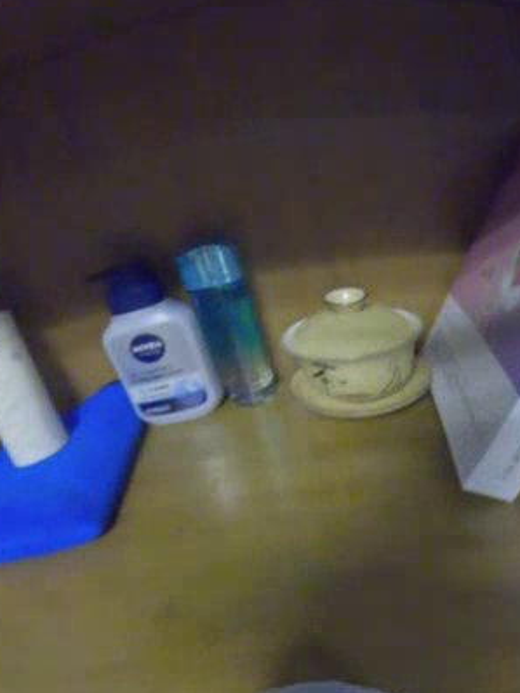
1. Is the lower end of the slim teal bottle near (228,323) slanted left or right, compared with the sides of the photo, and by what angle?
Right by 22 deg
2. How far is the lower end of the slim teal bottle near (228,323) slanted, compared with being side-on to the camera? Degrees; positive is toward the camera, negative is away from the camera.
-28
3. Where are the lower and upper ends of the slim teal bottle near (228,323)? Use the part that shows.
(260,402) and (197,245)
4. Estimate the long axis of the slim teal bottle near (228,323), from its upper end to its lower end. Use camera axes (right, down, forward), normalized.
x=0.25, y=0.82, z=0.52
